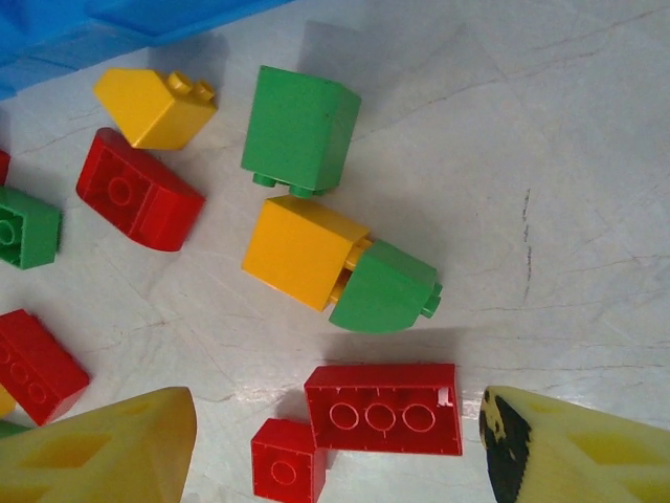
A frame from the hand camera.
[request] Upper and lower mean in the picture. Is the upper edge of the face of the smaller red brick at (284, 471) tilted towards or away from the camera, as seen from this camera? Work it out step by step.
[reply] Normal (right, down, forward): (-0.26, 0.19, -0.95)
Result: Towards
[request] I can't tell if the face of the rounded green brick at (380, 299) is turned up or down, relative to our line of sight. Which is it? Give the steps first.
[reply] Normal (right, down, forward): (-0.27, 0.18, -0.95)
Result: Down
